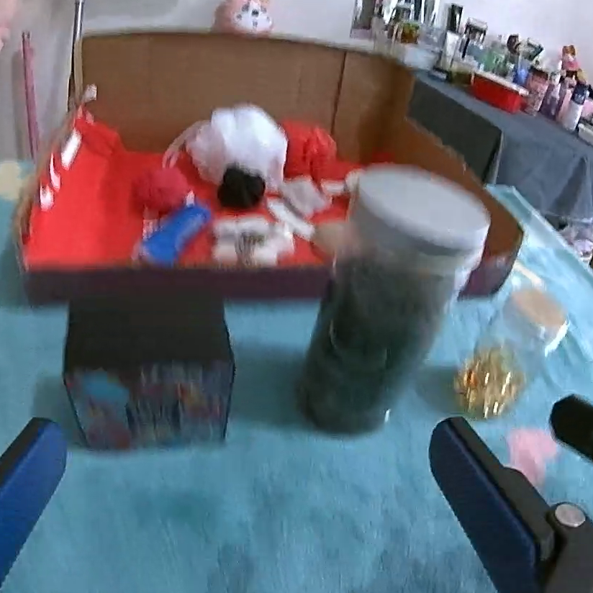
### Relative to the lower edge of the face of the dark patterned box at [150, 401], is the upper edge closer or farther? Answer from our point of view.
closer

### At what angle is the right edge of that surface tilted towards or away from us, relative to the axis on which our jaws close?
12 deg away from us

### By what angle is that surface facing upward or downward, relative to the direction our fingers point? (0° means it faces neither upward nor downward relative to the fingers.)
26 deg downward

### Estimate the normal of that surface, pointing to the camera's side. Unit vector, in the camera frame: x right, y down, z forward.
x=0.29, y=0.65, z=-0.70

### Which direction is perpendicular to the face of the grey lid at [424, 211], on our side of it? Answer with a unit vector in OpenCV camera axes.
x=0.17, y=-0.75, z=-0.64

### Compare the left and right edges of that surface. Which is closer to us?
the left edge

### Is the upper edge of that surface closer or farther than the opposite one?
farther

